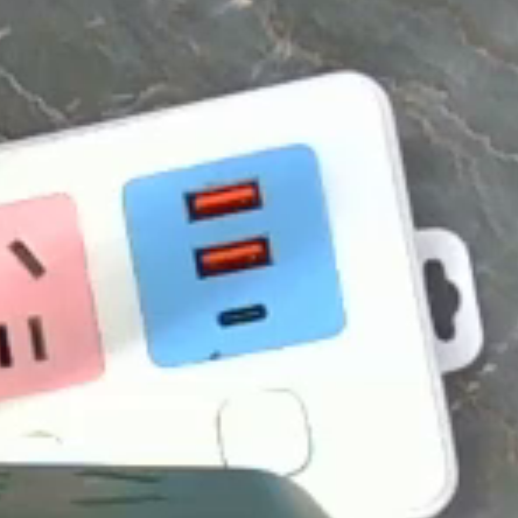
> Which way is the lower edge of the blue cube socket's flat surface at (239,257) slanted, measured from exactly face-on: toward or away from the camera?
toward the camera
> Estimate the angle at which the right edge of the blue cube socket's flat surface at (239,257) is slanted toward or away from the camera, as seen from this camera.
1 degree away from the camera
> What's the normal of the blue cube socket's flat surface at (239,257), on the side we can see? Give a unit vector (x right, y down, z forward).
[0.02, -0.25, -0.97]
